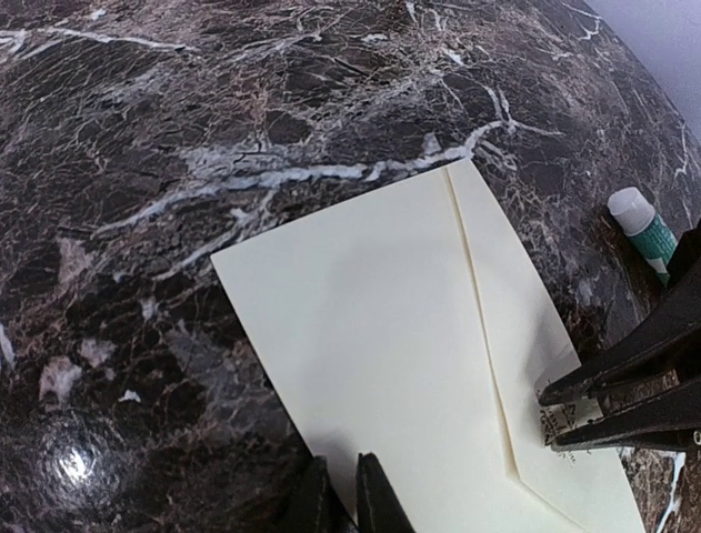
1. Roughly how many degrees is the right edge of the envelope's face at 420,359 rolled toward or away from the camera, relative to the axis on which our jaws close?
16° away.
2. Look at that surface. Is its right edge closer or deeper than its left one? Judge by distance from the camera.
Deeper.
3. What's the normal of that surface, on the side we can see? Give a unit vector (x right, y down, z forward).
(0.30, -0.34, -0.89)
